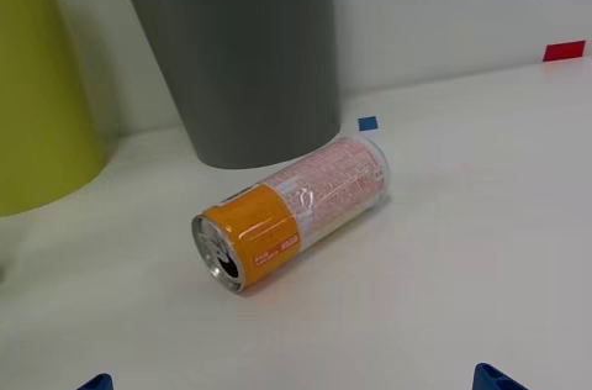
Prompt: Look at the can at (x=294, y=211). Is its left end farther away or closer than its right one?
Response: closer

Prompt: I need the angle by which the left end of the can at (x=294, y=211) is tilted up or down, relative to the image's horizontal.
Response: down by 32°

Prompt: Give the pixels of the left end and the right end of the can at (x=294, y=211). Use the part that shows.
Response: (x=206, y=266) and (x=384, y=155)

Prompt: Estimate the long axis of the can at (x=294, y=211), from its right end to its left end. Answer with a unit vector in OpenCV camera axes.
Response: [-0.73, 0.44, -0.52]

